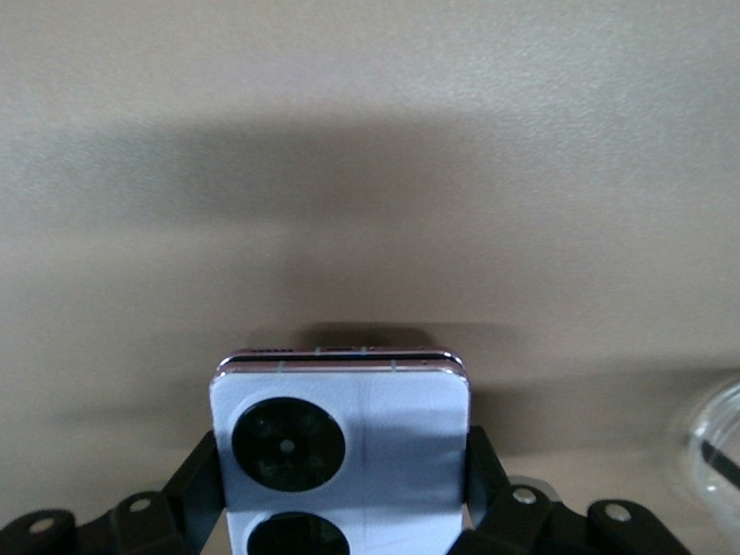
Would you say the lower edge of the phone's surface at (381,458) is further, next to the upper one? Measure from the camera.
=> Yes
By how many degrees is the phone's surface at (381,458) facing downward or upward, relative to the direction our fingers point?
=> 7° down
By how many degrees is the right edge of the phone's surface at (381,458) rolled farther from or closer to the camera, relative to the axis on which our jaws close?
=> 2° farther
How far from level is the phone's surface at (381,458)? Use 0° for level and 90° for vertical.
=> 8°
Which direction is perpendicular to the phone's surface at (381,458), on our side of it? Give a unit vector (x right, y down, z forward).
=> [0.04, 0.24, -0.97]
